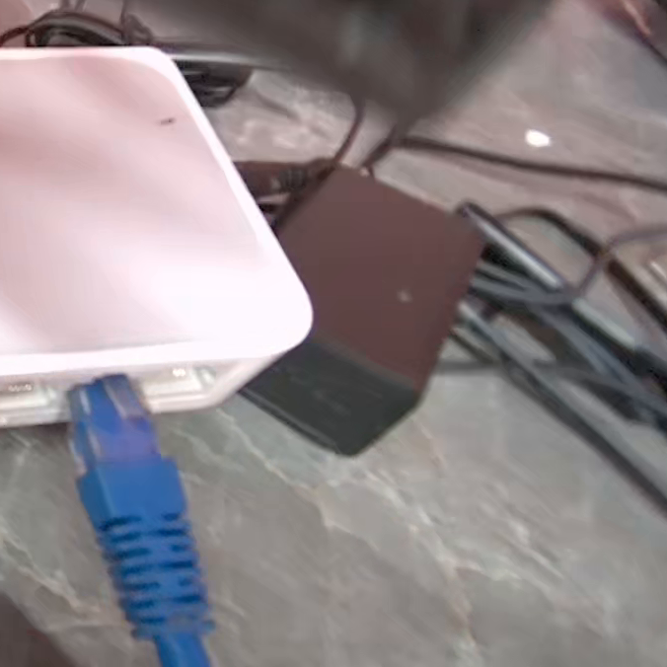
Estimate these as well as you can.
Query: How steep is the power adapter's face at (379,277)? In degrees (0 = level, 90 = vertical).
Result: 2 degrees.
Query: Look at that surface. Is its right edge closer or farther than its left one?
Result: Farther.
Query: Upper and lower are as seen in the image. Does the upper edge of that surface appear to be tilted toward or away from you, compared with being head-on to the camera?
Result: Away.
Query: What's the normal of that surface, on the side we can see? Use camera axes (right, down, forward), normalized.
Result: (0.54, -0.49, -0.68)
